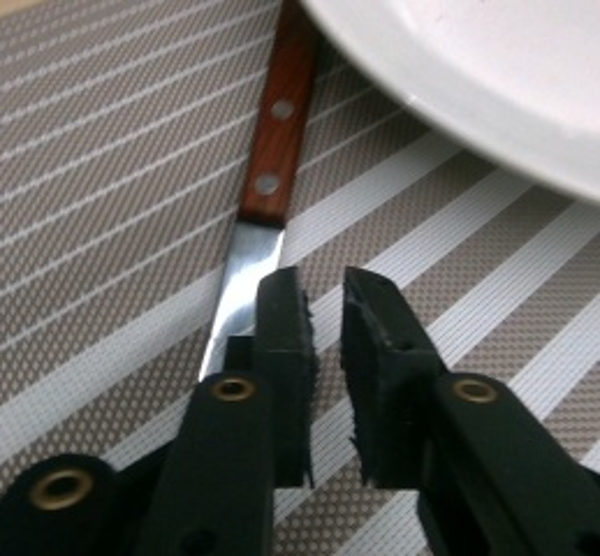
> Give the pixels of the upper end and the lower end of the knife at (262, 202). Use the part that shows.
(310, 4) and (218, 382)
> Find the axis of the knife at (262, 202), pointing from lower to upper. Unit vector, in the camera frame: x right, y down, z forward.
[0.18, -0.91, 0.37]
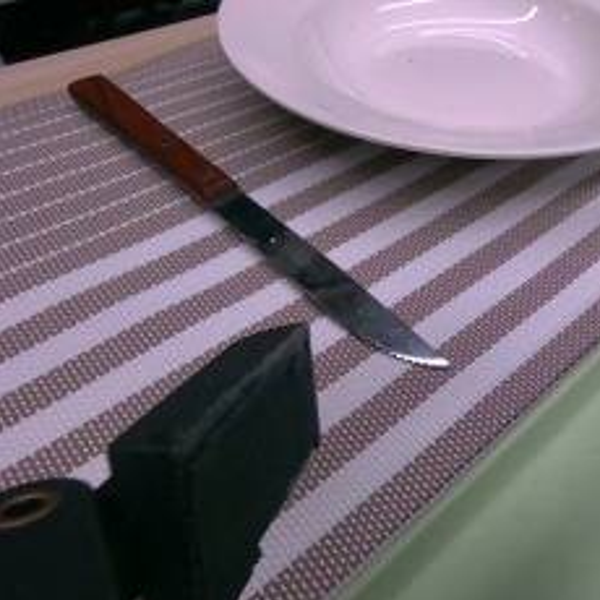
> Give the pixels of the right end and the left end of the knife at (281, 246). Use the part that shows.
(439, 376) and (78, 77)
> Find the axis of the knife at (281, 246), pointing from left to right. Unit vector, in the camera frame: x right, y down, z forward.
[0.62, 0.56, -0.55]
